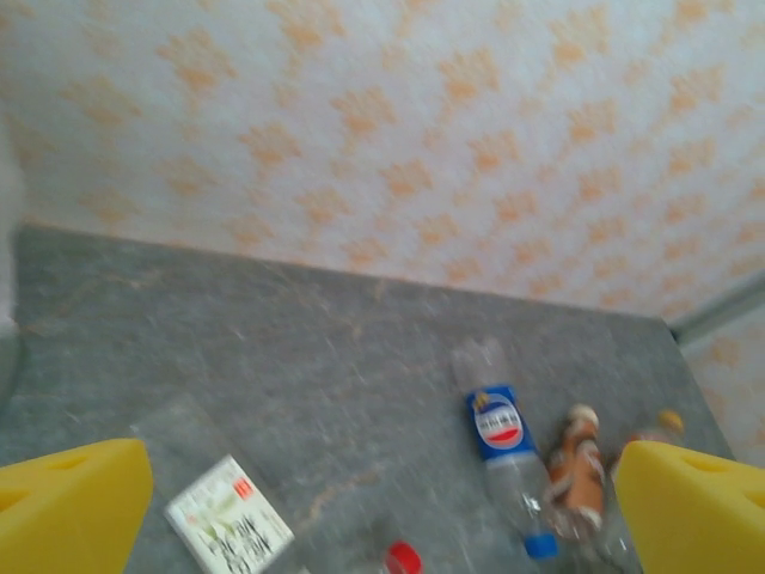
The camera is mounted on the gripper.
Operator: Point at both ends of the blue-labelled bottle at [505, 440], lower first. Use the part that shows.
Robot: [541, 559] and [474, 338]
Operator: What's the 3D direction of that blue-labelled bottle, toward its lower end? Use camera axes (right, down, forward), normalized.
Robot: [0.20, 0.87, -0.45]
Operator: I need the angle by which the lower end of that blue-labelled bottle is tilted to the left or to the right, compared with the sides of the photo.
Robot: To the right by 17 deg.
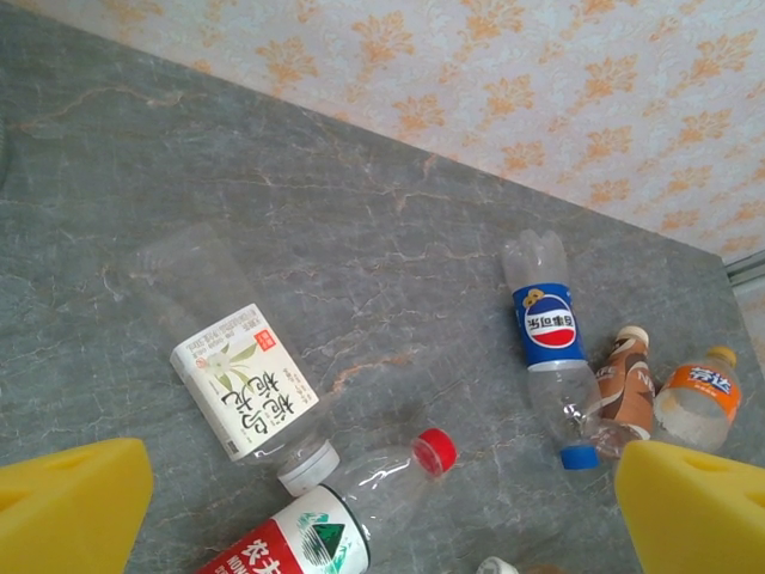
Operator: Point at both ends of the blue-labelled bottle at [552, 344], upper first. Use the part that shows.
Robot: [527, 229] and [578, 469]
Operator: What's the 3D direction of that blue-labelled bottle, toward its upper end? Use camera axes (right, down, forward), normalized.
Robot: [-0.10, -0.94, 0.31]
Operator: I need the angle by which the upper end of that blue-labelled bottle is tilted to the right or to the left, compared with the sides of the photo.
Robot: To the left by 12 deg.
